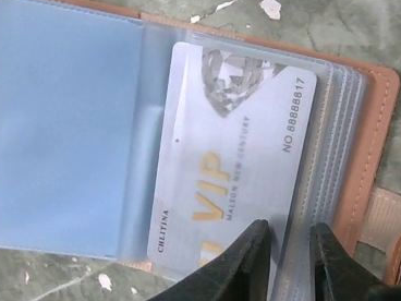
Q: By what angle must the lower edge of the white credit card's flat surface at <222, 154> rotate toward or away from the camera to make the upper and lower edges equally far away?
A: Turn it toward the camera by 10°.
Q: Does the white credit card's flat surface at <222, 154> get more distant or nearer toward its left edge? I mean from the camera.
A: More distant.
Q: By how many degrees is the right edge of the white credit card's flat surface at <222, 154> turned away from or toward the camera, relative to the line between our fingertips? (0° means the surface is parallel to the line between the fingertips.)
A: Toward by 18°.
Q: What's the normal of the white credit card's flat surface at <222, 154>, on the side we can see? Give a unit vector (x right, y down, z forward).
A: x=-0.52, y=0.14, z=-0.84
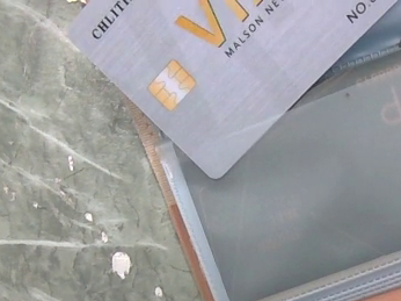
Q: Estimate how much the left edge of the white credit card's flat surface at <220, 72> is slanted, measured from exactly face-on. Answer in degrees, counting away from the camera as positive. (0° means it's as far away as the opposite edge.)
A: 3
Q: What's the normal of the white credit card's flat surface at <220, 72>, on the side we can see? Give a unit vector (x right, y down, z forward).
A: x=-0.10, y=0.15, z=-0.98
